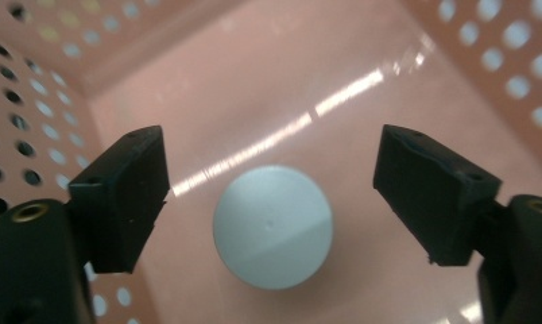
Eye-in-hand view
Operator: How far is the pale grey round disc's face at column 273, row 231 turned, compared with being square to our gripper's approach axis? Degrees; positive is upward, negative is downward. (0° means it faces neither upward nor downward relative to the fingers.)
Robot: 28
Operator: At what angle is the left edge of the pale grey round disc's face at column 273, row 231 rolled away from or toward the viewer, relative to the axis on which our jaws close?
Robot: 13° away
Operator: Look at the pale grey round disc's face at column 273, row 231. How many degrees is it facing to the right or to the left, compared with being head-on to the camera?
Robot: 10° left
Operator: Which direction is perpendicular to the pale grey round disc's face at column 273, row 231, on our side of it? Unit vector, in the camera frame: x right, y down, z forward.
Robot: [-0.17, -0.19, -0.97]
